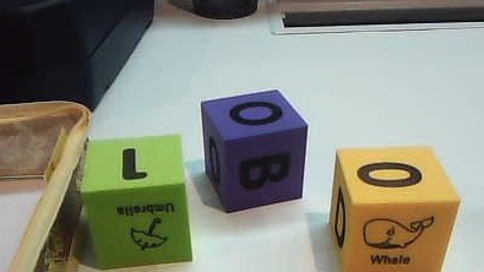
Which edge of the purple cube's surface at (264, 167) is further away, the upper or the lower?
The lower edge.
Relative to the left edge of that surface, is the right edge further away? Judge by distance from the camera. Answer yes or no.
Yes.
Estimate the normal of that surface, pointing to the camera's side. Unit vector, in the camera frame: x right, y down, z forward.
[0.29, 0.46, -0.84]
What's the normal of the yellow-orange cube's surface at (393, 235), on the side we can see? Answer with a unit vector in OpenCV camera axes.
[-0.05, 0.49, -0.87]
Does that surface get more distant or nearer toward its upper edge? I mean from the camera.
Nearer.
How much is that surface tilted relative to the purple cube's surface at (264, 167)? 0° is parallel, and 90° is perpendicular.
20°.
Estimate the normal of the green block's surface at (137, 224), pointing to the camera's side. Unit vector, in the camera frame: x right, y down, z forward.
[0.14, 0.49, -0.86]
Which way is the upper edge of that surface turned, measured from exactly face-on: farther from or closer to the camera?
Closer to the camera.
